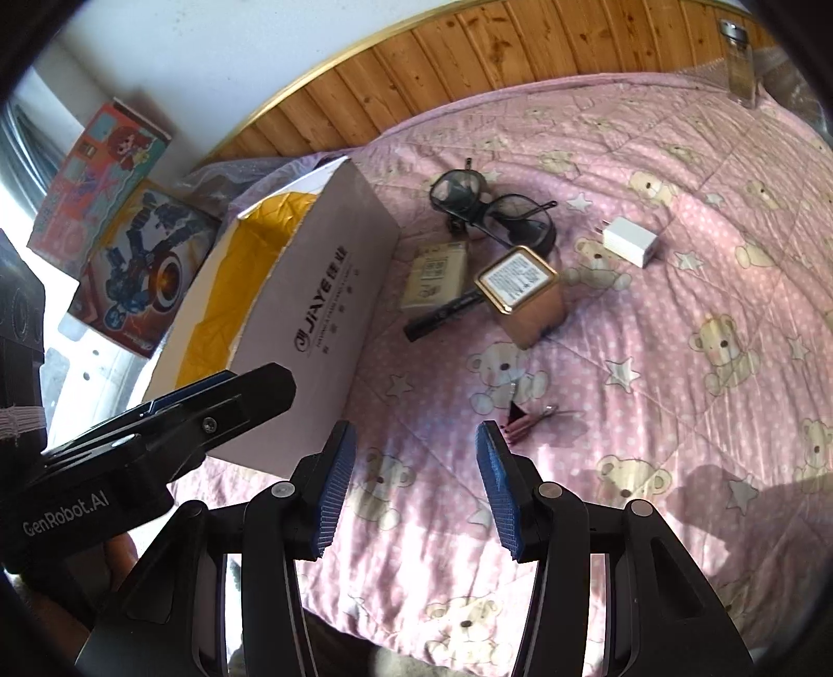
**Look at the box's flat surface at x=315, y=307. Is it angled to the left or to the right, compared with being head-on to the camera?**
Right.

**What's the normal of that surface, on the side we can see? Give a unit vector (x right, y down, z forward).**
x=0.88, y=-0.04, z=-0.47

